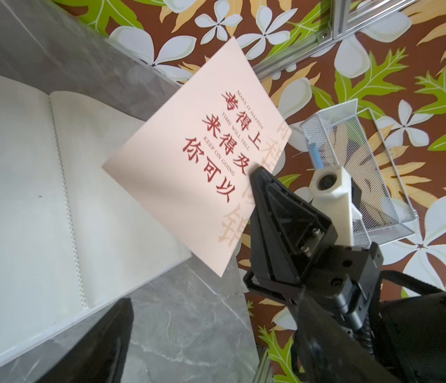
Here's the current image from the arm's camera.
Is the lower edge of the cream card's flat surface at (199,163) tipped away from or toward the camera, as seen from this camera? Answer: Toward the camera.
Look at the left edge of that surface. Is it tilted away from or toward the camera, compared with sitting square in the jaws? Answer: Toward the camera.
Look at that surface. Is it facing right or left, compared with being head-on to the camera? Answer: Right.
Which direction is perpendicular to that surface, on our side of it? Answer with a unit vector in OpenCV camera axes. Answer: (0.61, -0.08, -0.79)
